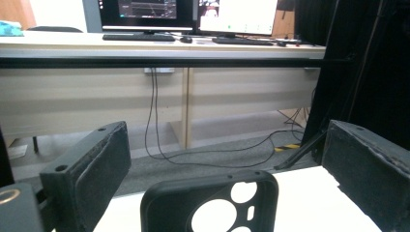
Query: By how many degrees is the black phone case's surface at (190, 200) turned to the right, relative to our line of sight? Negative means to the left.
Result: 19
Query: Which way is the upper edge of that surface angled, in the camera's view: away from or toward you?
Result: Toward.
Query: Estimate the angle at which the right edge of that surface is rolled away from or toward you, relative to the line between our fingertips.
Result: Away by 19 degrees.
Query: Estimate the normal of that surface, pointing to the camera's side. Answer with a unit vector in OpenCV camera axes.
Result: [0.32, 0.28, -0.91]
